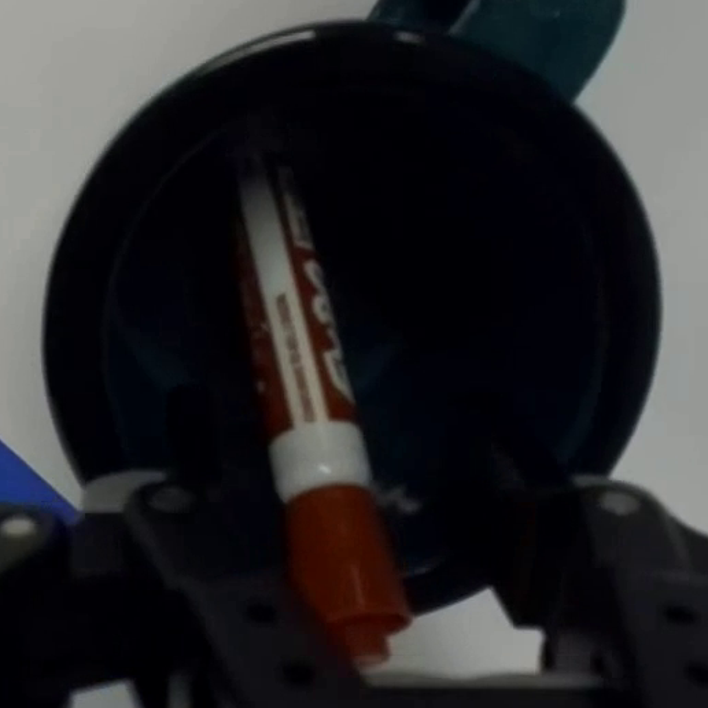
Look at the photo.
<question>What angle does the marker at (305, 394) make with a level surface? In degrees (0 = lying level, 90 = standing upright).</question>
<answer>47°.</answer>
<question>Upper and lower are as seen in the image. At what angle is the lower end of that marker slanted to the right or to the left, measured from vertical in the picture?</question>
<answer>12° right.</answer>
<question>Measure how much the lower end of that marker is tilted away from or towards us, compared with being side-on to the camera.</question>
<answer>29° towards.</answer>
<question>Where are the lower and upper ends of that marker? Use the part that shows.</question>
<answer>(363, 666) and (249, 134)</answer>
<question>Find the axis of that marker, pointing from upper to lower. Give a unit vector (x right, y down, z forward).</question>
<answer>[0.21, 0.86, -0.47]</answer>
